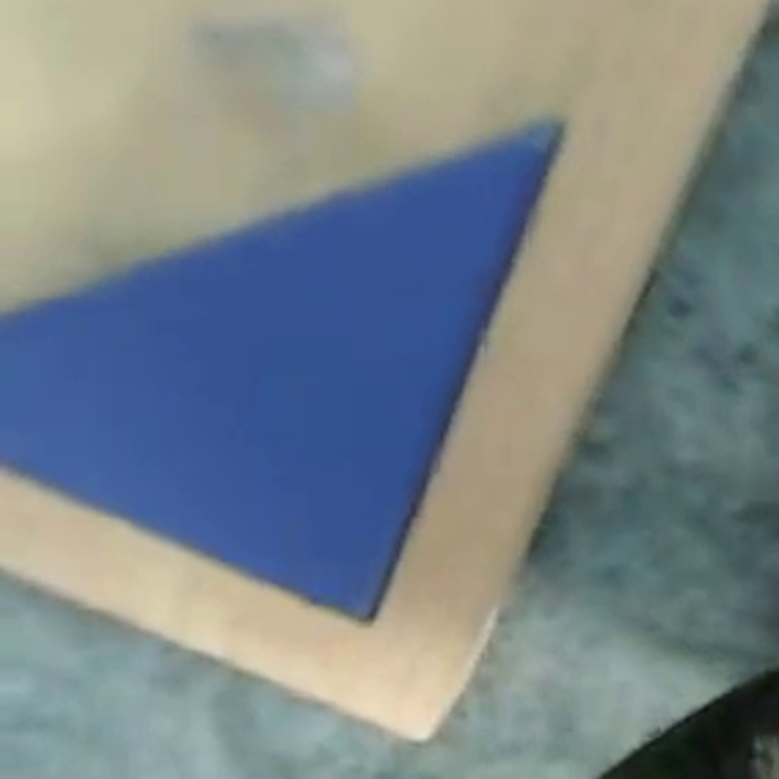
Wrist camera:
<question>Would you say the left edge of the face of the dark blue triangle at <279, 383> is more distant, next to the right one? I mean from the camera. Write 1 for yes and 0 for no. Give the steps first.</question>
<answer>Normal (right, down, forward): [-0.38, 0.27, -0.88]
Result: 1</answer>
